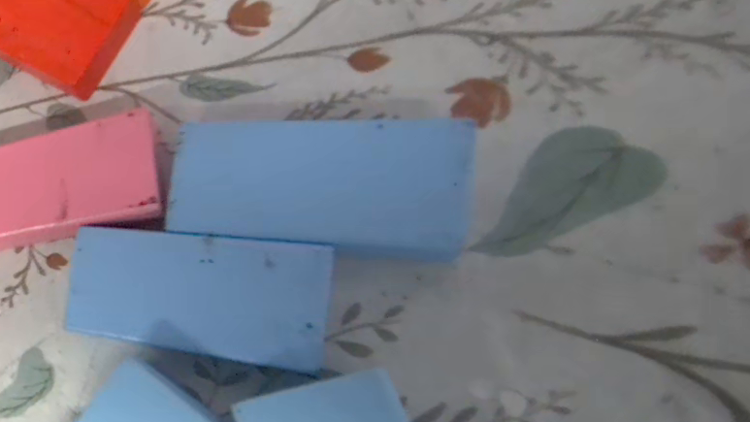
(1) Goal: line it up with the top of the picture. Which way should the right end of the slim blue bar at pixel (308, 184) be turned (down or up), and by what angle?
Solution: Turn it 3 degrees up.
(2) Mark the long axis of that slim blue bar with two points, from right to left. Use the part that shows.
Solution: (476, 193) and (171, 176)
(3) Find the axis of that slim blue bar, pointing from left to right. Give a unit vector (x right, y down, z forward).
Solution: x=0.99, y=0.11, z=0.01
